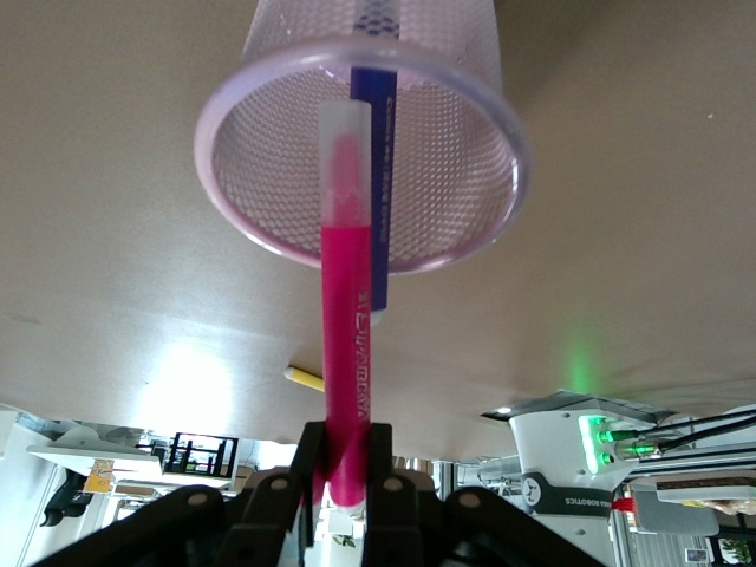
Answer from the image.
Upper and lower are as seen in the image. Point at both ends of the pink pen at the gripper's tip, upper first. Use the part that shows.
x=344, y=99 and x=350, y=507
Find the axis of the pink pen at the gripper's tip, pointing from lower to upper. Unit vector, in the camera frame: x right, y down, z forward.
(0.01, -0.96, -0.28)
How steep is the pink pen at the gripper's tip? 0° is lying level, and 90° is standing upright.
46°
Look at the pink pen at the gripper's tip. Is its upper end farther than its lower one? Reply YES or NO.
NO
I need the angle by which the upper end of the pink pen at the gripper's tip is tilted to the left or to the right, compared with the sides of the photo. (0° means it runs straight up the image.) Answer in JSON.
{"direction": "left", "degrees": 1}
